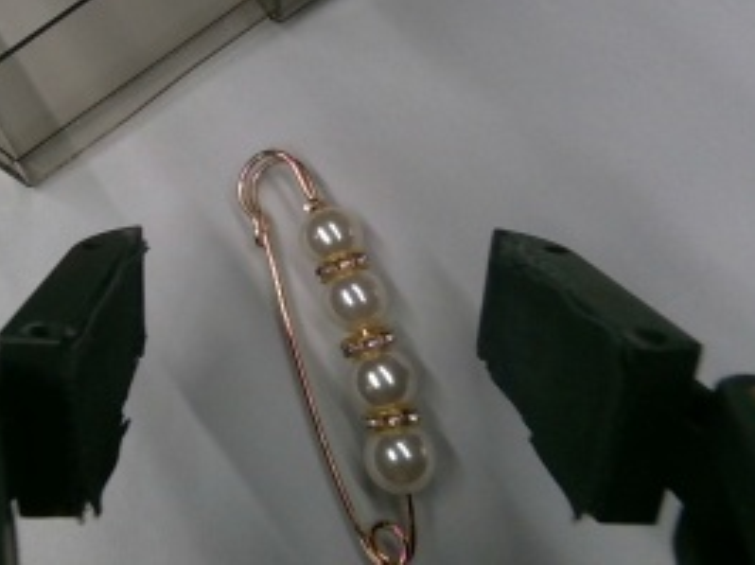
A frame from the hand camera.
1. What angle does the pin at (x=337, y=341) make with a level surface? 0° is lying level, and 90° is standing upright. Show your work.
Ends: upper (x=271, y=148); lower (x=412, y=562)
Axis, lower to upper (right, down, forward): [-0.33, -0.92, 0.19]
Up: [0.09, -0.21, -0.97]
Result: 1°
